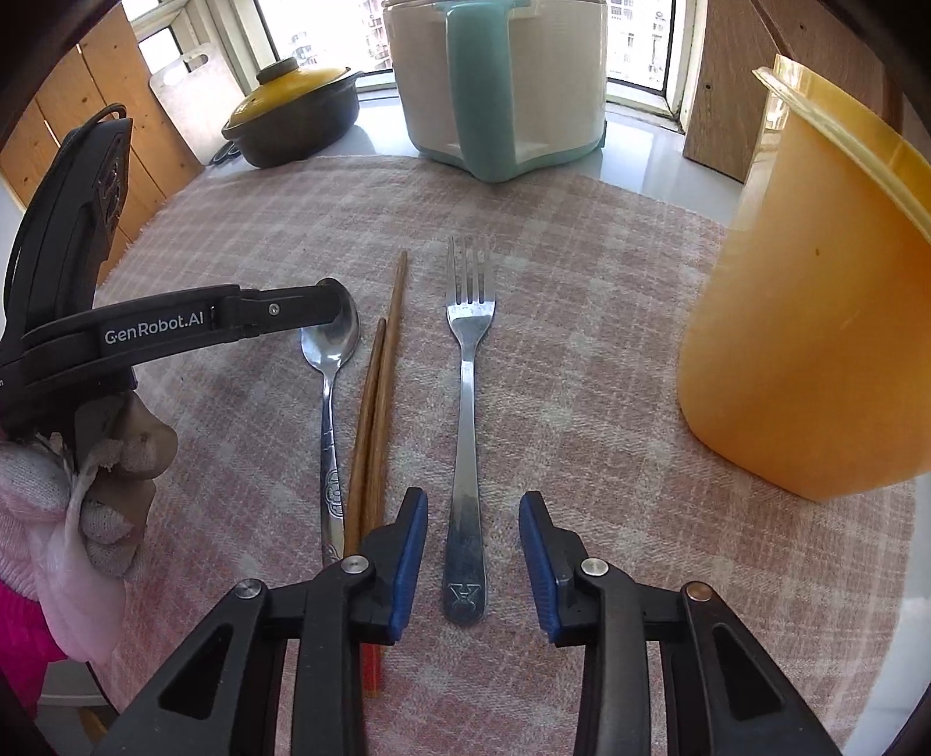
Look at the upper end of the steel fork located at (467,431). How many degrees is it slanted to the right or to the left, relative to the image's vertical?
to the right by 1°
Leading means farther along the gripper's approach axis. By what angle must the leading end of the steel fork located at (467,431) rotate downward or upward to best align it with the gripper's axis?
turn it downward by 52°
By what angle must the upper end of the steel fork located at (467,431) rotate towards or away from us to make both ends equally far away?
turn it towards us by 25°
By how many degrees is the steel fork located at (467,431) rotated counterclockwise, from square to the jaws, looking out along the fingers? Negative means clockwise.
-1
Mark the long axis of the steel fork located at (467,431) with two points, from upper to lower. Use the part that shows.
(471,236) and (462,625)
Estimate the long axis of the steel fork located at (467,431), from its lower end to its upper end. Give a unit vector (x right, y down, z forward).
(0.02, -0.89, 0.45)
